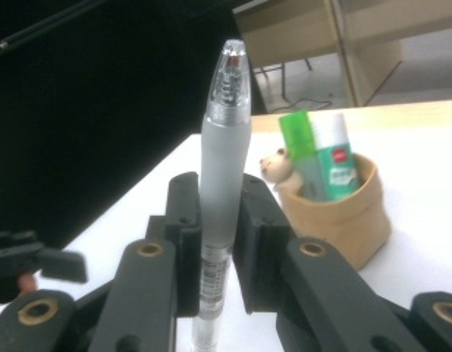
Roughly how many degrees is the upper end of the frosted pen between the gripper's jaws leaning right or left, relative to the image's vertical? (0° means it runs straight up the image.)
Right by 5 deg.
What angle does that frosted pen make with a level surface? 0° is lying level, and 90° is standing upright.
62 deg.
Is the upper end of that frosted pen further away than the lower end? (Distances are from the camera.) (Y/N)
N
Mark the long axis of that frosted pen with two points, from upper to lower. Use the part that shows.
(234, 40) and (207, 351)
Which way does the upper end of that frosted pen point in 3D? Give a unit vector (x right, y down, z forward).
(0.08, -0.89, -0.46)
